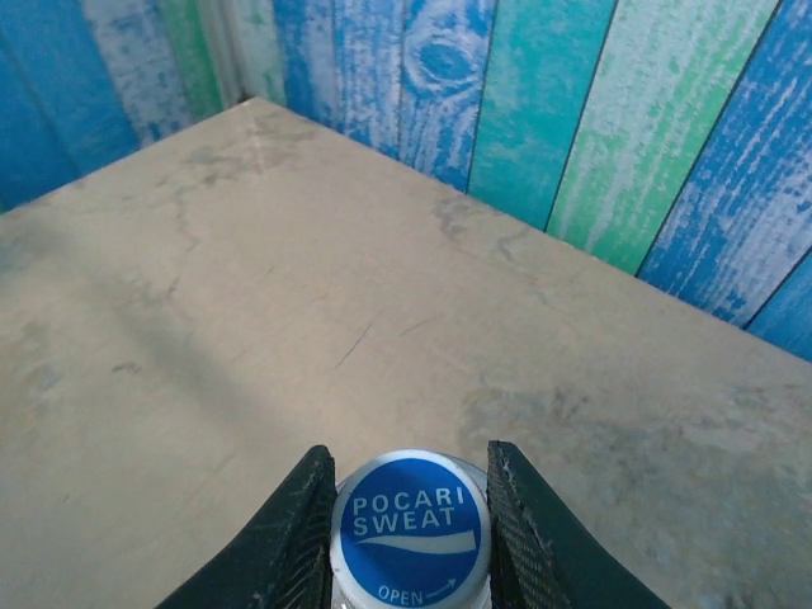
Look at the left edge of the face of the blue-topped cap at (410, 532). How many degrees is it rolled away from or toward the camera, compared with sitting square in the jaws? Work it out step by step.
Normal (right, down, forward): [-0.03, -0.63, -0.77]
Line between the fingertips: [1.00, -0.01, -0.02]
Result: 0°

